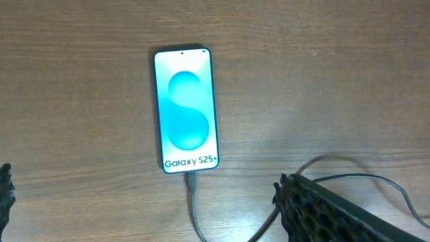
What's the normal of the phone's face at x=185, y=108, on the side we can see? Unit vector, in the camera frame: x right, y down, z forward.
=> x=0.31, y=0.14, z=-0.94
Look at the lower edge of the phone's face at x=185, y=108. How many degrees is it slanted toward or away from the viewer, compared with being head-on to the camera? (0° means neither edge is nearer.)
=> Away by 6 deg
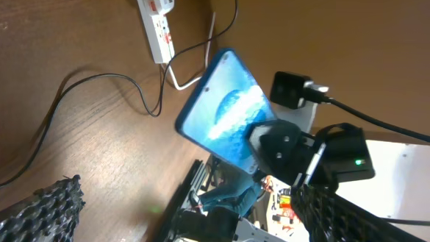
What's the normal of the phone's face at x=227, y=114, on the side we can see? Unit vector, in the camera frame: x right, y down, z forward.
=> x=0.73, y=0.35, z=-0.59
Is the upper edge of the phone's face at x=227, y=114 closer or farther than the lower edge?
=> Closer
